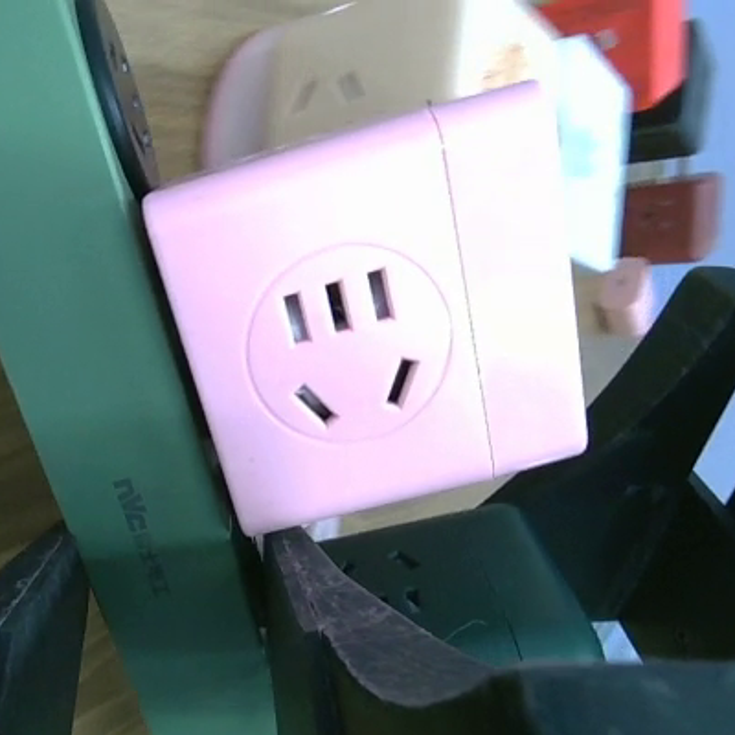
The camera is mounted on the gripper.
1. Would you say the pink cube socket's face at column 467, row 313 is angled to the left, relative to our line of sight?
no
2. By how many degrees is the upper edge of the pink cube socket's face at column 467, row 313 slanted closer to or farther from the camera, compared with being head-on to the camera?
closer by 13 degrees
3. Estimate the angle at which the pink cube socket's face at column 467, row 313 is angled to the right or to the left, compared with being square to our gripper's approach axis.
left by 1 degree
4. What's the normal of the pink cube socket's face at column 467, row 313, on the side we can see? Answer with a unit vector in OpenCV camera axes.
[0.20, 0.27, -0.94]
